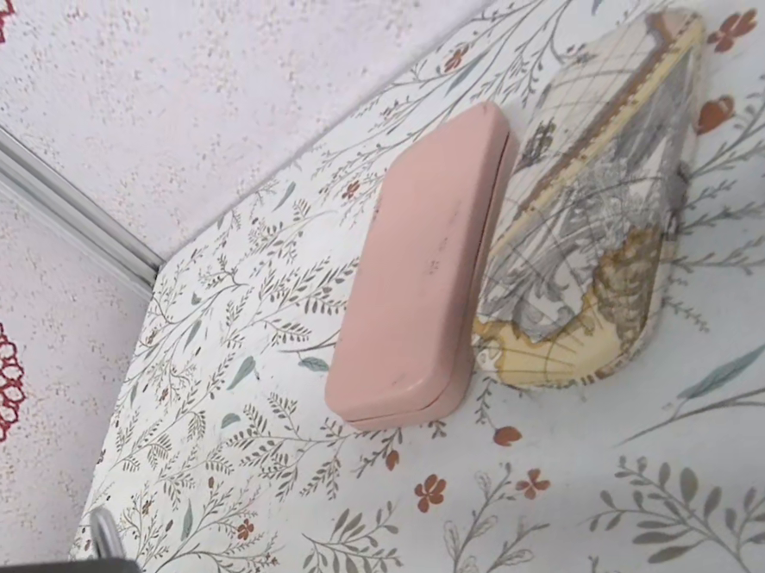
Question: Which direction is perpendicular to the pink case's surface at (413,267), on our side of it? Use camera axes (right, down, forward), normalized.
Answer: (-0.60, -0.56, -0.57)

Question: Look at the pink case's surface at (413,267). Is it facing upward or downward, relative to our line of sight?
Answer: Up.

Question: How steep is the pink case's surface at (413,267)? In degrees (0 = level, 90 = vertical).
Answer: 0 degrees.

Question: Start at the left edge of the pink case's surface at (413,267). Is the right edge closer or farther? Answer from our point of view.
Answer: Closer.

